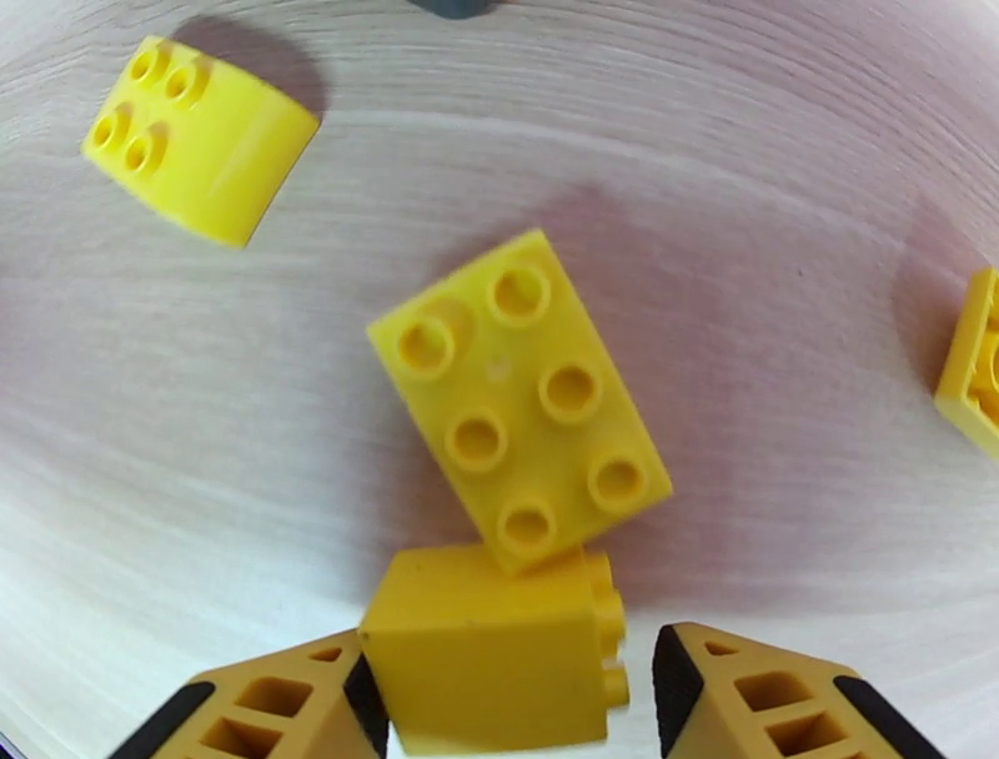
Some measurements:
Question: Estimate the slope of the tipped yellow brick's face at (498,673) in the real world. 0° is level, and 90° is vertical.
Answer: 4 degrees

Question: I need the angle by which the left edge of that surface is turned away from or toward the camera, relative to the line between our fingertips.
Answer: 2 degrees away

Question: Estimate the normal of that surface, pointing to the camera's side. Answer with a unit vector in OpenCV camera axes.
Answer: [-0.07, 0.04, -1.00]

